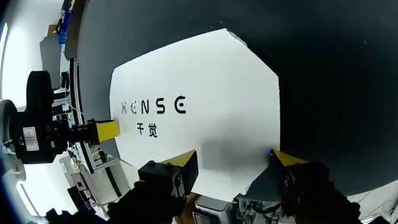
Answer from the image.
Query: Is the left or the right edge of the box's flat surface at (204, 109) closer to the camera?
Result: The right edge.
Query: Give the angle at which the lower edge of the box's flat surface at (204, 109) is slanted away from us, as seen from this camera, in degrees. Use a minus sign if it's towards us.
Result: 6
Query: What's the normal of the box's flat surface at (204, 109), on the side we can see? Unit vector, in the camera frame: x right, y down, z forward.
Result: x=-0.54, y=0.11, z=-0.84
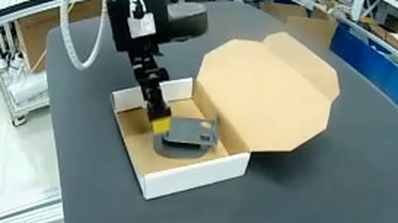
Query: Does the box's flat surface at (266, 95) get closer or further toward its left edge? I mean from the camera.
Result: Further.
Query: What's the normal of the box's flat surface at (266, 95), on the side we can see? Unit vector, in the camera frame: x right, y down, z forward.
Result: x=-0.36, y=-0.62, z=-0.69
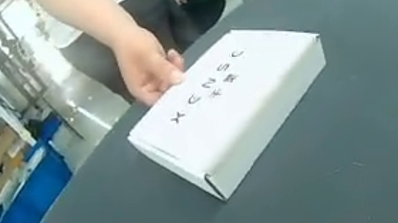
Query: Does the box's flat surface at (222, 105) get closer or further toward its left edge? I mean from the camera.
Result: Further.
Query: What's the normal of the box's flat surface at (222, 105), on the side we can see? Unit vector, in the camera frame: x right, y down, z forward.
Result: x=-0.48, y=-0.67, z=-0.56
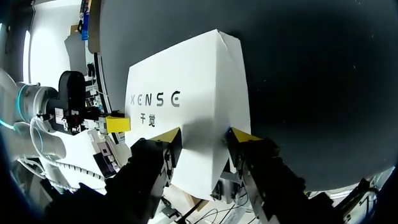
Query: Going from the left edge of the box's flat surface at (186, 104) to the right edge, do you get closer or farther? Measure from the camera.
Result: Closer.
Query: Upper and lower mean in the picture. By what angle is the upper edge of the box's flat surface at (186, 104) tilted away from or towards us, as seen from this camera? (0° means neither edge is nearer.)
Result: 0°.
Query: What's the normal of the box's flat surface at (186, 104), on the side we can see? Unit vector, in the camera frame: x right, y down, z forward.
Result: x=-0.62, y=0.05, z=-0.79
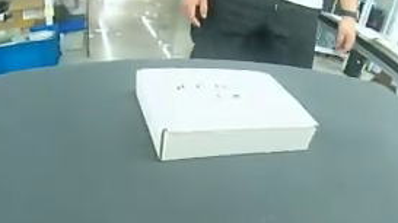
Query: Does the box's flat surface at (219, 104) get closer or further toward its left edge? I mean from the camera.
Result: Closer.
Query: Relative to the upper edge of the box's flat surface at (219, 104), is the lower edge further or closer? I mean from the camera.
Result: Closer.
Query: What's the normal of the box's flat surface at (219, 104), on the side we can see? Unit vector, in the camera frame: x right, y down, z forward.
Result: x=0.16, y=-0.83, z=-0.53
